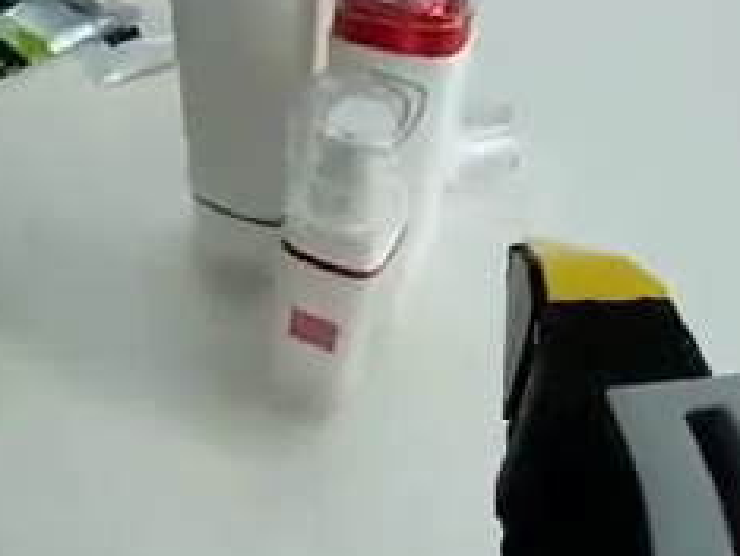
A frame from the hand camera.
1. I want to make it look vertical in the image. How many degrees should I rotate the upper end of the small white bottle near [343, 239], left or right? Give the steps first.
Ends: upper [362, 73]; lower [312, 402]
Result: Turn it 9 degrees left
